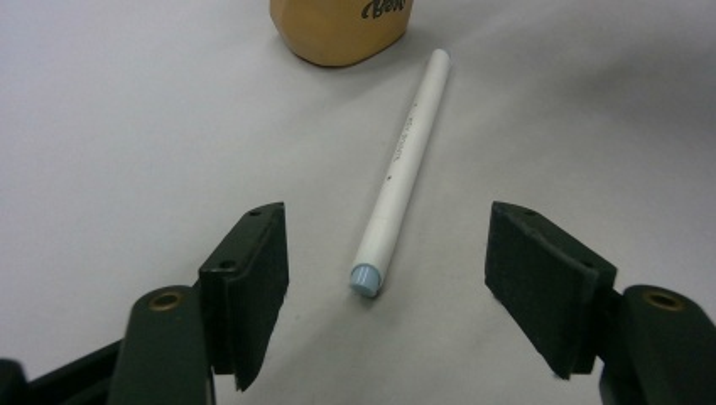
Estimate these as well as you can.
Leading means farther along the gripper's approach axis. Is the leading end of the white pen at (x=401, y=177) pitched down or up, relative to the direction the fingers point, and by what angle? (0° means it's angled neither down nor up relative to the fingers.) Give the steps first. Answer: Ends: upper (x=446, y=51); lower (x=358, y=294)
Axis, lower to upper (right, down, forward): x=0.33, y=-0.78, z=0.53
Fingers: x=0.00, y=-0.32, z=0.95
Result: Up by 37°
